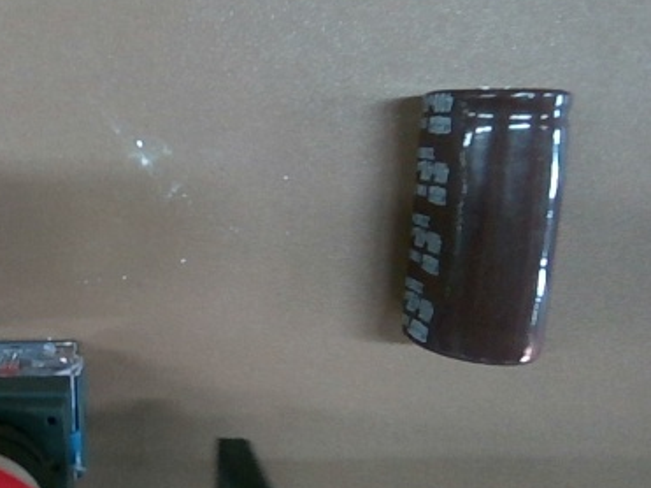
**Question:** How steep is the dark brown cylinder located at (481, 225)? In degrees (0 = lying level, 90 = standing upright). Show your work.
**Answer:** Ends: upper (498, 88); lower (464, 361)
Axis, lower to upper (right, down, forward): [0.09, -0.97, -0.21]
Up: [0.30, 0.19, -0.94]
Result: 3 degrees.

